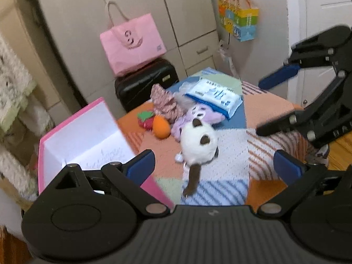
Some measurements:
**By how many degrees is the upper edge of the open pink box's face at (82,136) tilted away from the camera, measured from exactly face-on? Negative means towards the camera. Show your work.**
Normal (right, down, forward): x=0.50, y=0.48, z=-0.72
Result: -31

